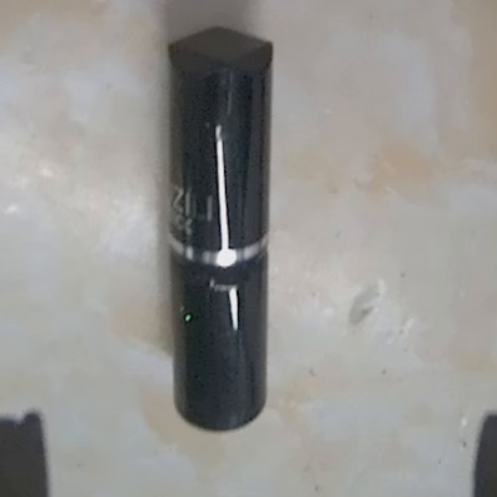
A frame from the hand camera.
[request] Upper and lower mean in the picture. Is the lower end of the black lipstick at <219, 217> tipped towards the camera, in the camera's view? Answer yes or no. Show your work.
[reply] Ends: lower <215, 429>; upper <223, 28>
Axis, upper to lower (right, down, forward): [-0.03, 0.85, 0.53]
Result: No.
